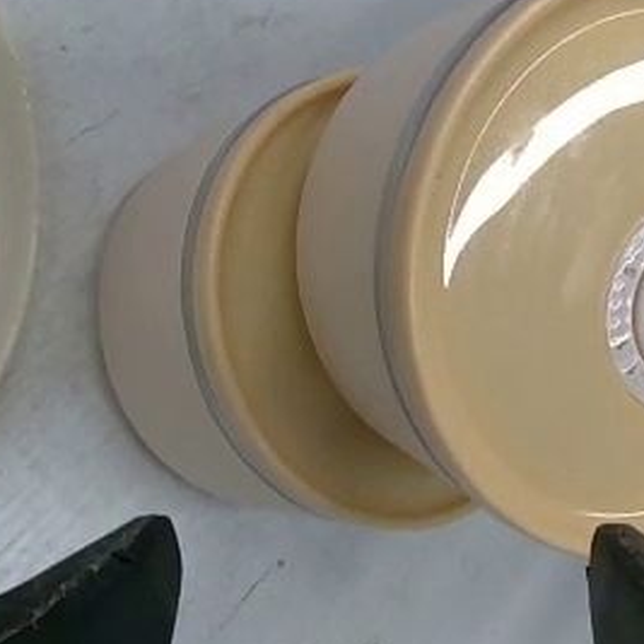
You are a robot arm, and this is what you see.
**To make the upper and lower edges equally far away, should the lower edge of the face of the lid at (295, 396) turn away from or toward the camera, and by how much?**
Turn it 5° away from the camera.

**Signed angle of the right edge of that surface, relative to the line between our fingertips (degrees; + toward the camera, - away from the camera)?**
-42

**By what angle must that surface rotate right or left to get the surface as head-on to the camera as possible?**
Turn it 34° left.

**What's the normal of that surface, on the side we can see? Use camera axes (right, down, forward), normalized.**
[0.59, -0.14, -0.80]

